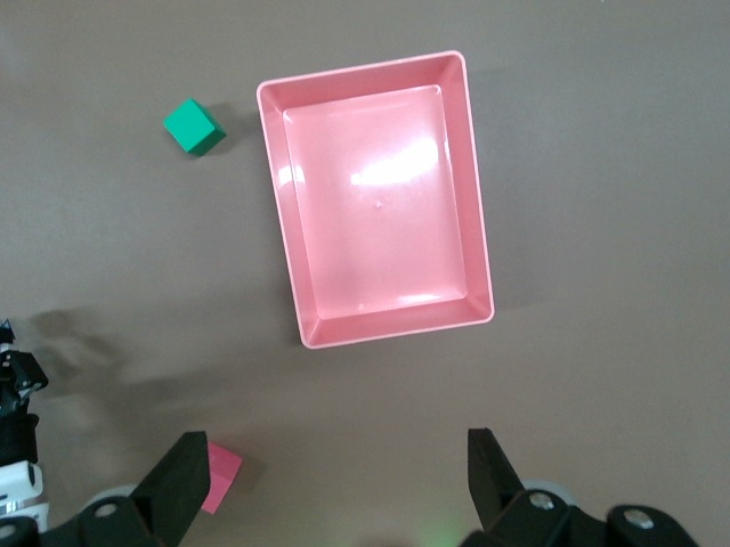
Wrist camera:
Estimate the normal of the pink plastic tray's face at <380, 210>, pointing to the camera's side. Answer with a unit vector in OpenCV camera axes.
x=-0.01, y=0.16, z=-0.99
